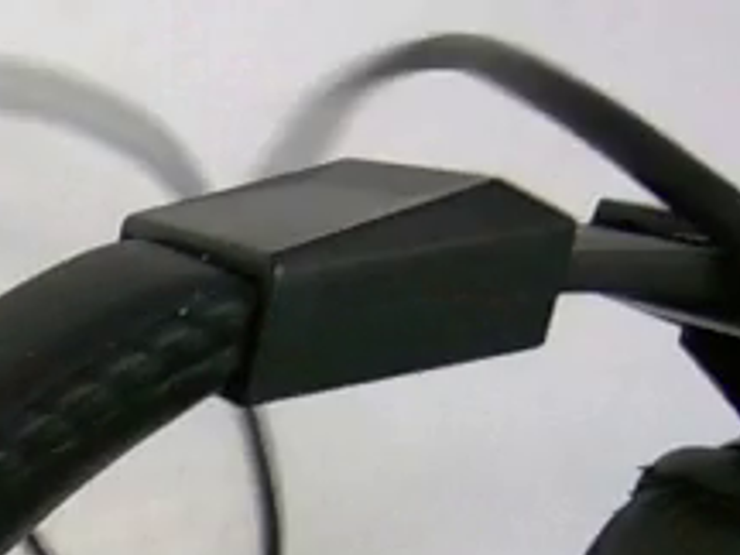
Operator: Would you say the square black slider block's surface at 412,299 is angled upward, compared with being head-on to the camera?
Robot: No.
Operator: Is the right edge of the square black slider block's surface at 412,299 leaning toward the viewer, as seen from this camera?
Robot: No.
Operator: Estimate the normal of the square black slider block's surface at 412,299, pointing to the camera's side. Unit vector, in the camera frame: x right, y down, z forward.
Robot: x=0.62, y=0.32, z=-0.72
